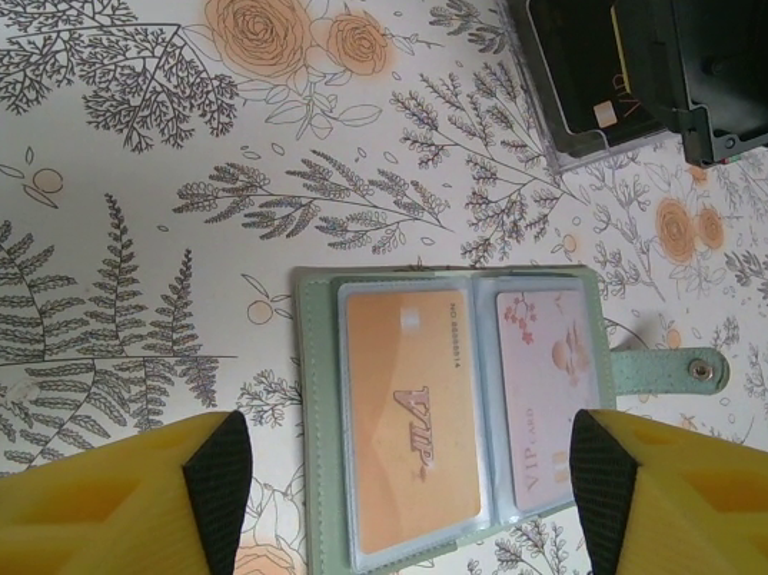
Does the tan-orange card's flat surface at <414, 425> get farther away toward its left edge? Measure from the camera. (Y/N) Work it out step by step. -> Normal (right, down, forward): [0.51, -0.09, -0.85]
Result: N
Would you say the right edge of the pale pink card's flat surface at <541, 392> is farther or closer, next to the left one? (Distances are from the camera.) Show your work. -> Normal (right, down, forward): [0.53, -0.11, -0.84]
Result: farther
